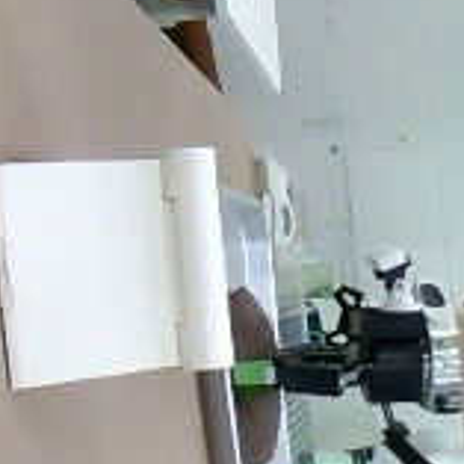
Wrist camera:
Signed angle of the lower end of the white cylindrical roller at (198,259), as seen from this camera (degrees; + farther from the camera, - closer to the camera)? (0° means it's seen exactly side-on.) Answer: -3
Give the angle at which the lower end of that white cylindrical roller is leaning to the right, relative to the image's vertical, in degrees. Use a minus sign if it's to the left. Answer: 6
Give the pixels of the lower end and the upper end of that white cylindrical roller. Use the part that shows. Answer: (210,370) and (188,147)
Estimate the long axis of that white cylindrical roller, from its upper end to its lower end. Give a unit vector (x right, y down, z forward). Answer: [0.10, 0.99, -0.07]
